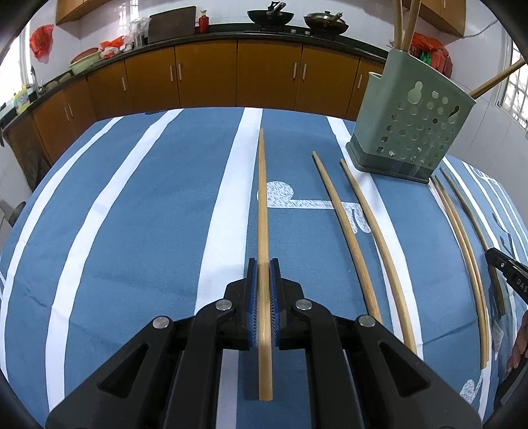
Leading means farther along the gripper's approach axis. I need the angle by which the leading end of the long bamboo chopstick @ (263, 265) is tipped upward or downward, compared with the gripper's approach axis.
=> 35 degrees upward.
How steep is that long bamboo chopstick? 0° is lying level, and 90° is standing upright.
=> 0 degrees.
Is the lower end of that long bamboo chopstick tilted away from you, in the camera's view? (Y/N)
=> N
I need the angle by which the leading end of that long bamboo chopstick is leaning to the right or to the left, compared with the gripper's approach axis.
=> 1 degree to the left.
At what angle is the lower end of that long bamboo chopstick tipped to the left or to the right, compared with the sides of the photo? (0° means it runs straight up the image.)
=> 1 degree to the right.
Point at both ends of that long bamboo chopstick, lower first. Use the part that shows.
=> (266, 401) and (261, 127)
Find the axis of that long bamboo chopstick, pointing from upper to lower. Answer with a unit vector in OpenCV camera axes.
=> [0.02, 0.77, -0.63]
